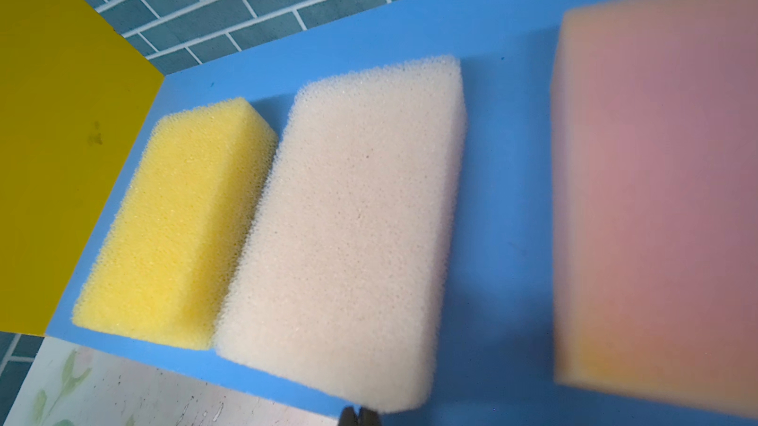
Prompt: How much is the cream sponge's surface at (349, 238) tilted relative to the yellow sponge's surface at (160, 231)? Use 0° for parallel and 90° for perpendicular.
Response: 1 degree.

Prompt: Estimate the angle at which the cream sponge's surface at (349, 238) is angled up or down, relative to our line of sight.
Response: Up by 24 degrees.

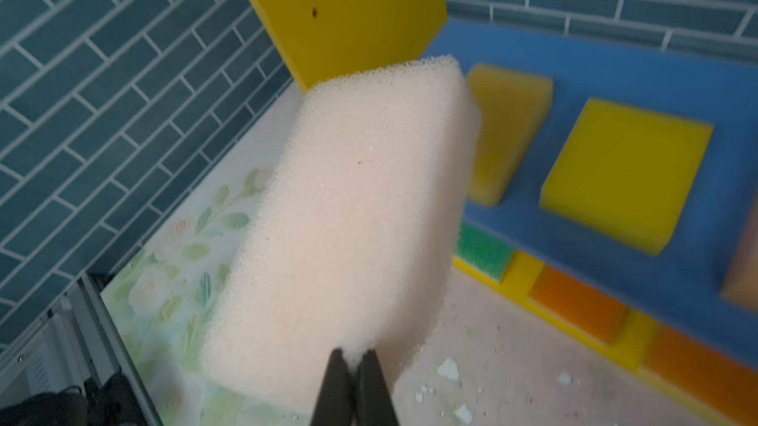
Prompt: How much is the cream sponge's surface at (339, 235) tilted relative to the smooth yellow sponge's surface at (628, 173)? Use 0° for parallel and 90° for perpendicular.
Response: 11 degrees.

